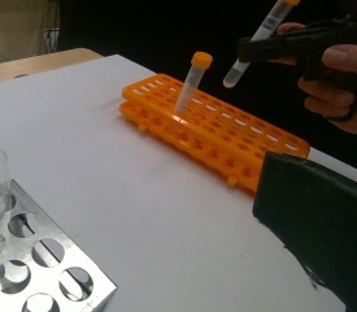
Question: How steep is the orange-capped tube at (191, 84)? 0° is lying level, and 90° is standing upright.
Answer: 82°

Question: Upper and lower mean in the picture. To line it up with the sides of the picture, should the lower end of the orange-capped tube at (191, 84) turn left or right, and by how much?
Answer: turn it 24° right

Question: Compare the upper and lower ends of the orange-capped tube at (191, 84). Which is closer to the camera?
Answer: upper

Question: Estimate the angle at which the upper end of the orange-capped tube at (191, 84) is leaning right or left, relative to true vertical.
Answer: 0°

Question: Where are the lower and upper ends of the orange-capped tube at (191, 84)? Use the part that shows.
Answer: (178, 113) and (205, 52)

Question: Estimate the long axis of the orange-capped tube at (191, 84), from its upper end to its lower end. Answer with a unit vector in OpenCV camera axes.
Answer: (-0.34, 0.69, 0.64)

